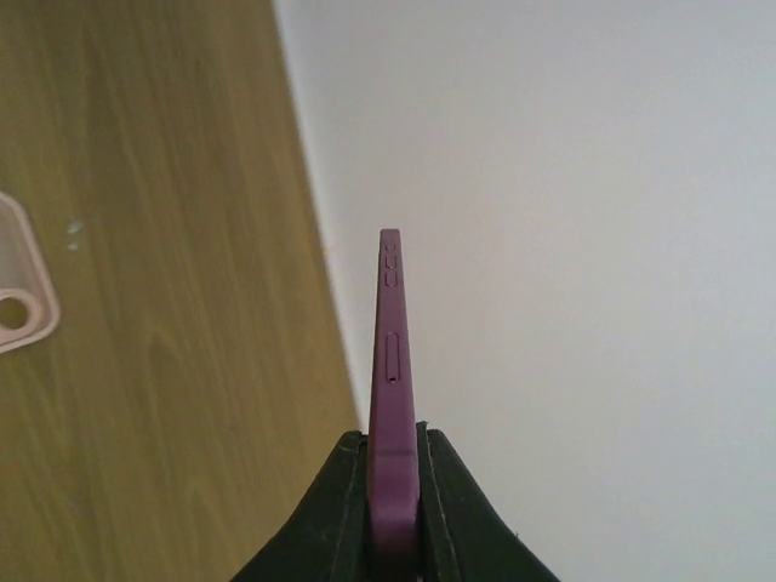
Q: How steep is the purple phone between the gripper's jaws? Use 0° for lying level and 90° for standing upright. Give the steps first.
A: Ends: lower (x=394, y=581); upper (x=390, y=229)
Axis, upper to lower (right, down, forward): x=0.00, y=0.46, z=-0.89
Up: x=0.90, y=-0.11, z=-0.42
Result: 19°.
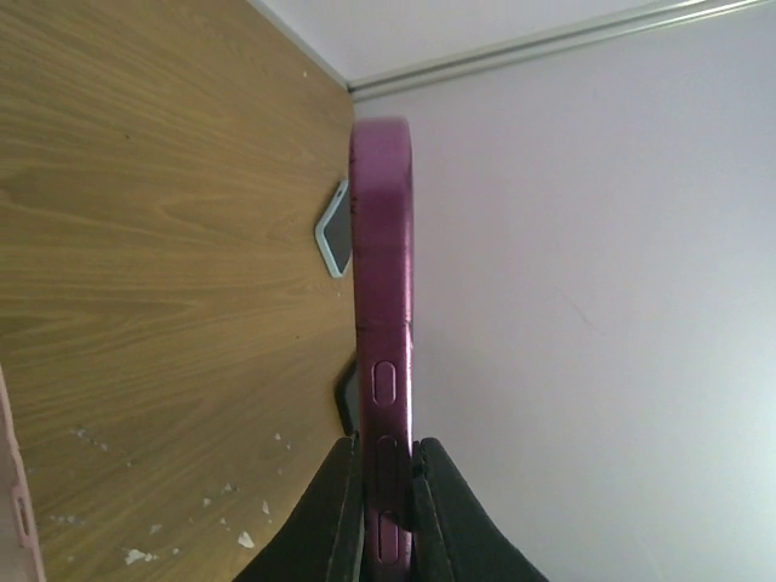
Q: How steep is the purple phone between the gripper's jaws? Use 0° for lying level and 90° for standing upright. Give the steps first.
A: Ends: lower (x=389, y=581); upper (x=381, y=118)
Axis, upper to lower (right, down, forward): x=0.02, y=0.99, z=0.14
Up: x=0.95, y=-0.11, z=-0.29
Result: 8°.
